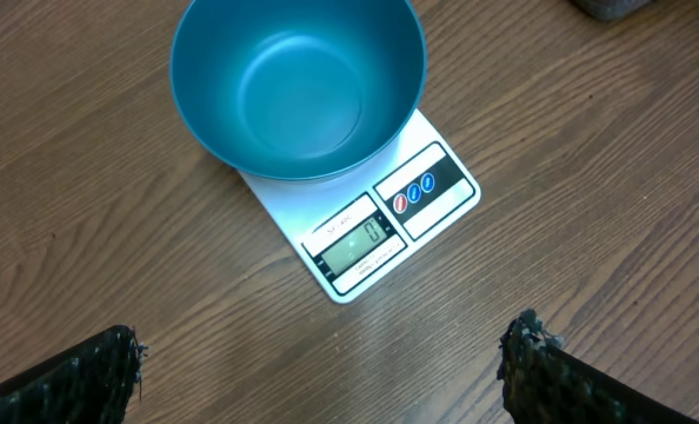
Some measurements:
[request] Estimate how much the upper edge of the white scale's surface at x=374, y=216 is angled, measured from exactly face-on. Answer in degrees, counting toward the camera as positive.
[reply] -6
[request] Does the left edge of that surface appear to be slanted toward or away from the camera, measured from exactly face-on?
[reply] toward the camera
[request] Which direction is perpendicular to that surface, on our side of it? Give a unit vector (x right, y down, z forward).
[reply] x=0.10, y=-0.12, z=-0.99
